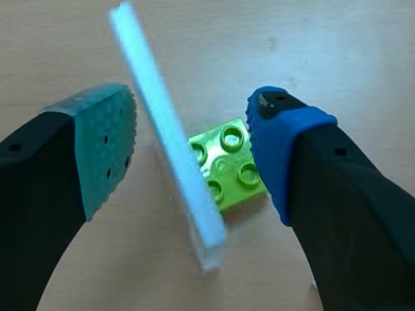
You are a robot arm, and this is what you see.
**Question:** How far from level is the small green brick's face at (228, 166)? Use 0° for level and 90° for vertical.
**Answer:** 11 deg

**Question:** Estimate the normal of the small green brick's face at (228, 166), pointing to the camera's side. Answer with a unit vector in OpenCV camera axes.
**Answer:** [0.06, -0.09, -0.99]

